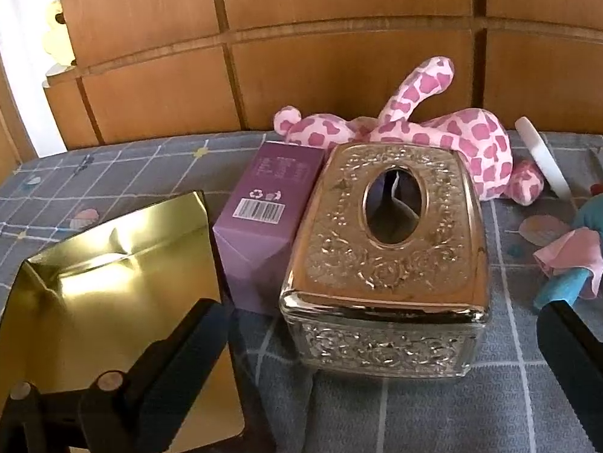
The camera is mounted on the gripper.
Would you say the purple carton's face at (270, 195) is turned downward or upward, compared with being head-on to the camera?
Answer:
up
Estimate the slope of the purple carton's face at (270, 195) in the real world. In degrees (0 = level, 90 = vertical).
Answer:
10 degrees
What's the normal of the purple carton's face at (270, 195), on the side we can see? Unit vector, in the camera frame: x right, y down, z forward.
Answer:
(-0.03, -0.71, -0.71)
